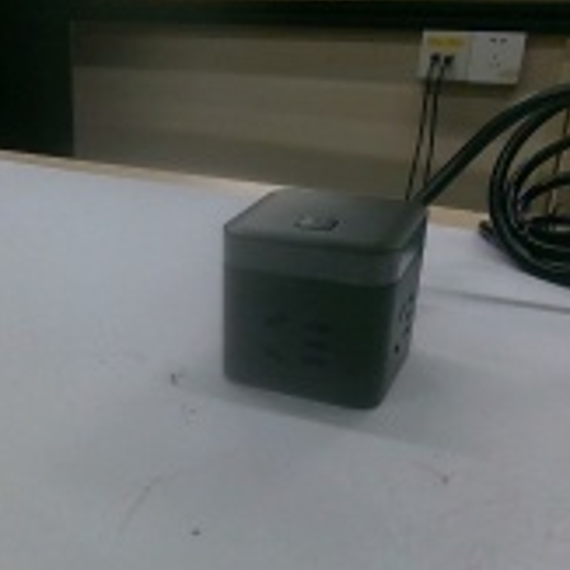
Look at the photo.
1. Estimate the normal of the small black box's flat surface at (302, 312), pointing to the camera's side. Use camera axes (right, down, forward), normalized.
(-0.32, 0.34, -0.88)
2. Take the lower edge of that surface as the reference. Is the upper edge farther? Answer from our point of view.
No
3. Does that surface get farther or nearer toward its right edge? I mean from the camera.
Nearer
